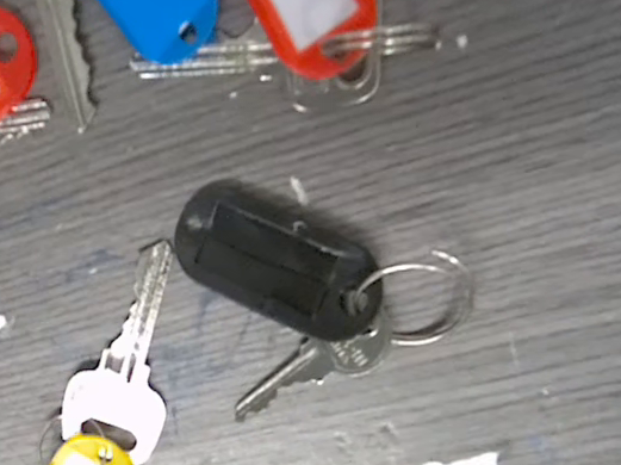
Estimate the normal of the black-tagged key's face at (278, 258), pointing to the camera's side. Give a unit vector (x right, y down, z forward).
[-0.05, -0.05, -1.00]

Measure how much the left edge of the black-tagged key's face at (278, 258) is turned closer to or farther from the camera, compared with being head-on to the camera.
5° farther from the camera

